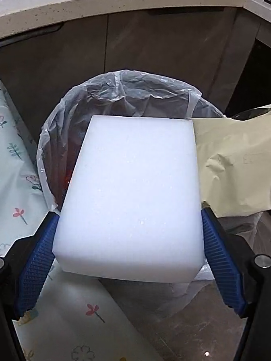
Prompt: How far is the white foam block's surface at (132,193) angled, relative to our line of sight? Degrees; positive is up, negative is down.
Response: 34

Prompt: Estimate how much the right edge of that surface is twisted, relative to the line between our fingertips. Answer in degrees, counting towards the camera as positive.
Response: 1

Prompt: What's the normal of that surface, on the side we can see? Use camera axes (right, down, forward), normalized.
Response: (0.01, -0.60, -0.80)

